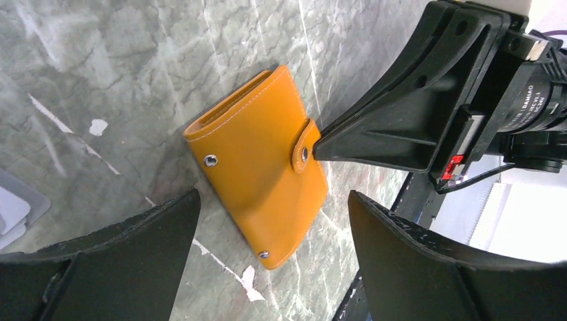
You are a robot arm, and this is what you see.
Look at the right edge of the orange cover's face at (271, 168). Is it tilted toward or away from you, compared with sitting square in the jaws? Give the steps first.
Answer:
Normal (right, down, forward): x=0.71, y=0.14, z=-0.69
Line between the fingertips: x=1.00, y=0.01, z=0.00
Result: away
